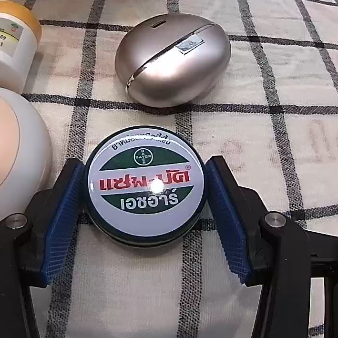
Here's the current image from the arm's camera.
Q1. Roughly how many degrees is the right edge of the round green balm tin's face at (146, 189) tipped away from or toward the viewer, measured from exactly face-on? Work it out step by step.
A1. Normal (right, down, forward): x=0.09, y=-0.34, z=-0.94
Result: 1° away

